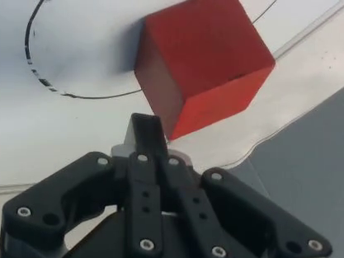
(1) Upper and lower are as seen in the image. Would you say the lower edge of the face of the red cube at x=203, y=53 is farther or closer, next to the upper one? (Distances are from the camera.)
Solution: Closer.
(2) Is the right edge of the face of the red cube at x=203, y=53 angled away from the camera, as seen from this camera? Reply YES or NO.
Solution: YES
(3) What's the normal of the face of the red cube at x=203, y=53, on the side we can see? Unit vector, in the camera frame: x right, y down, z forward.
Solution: x=0.09, y=-0.43, z=-0.90
